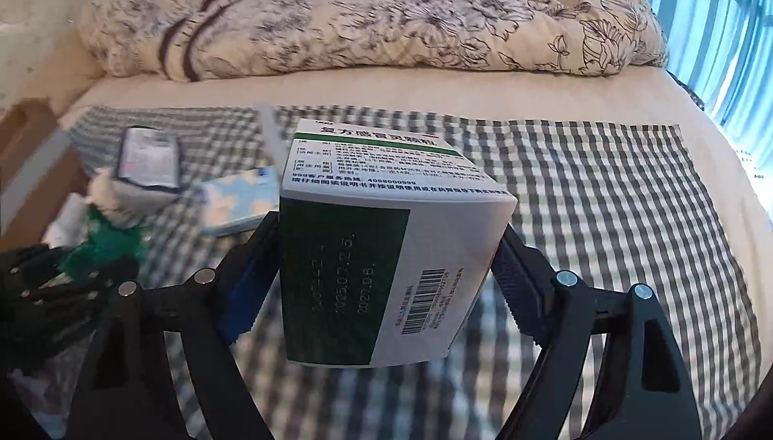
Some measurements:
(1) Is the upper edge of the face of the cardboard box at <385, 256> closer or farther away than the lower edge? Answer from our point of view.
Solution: Closer
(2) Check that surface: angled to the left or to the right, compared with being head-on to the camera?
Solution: Right
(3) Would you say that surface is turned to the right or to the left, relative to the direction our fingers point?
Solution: Right
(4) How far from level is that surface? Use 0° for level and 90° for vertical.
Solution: 66°
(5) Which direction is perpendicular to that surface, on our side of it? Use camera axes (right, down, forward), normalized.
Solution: [0.16, 0.50, -0.85]
